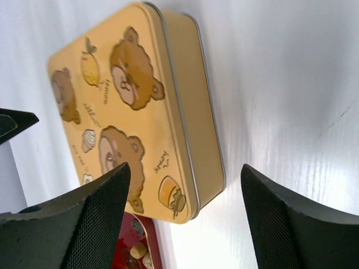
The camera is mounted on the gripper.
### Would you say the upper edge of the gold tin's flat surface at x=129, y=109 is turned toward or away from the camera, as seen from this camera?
Toward the camera

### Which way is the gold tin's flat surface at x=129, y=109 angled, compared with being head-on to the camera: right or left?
Left

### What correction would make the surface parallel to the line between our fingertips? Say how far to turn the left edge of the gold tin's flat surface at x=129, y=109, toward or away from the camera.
Turn it toward the camera by 36 degrees

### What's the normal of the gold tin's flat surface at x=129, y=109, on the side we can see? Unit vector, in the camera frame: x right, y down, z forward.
(-0.62, 0.23, -0.75)

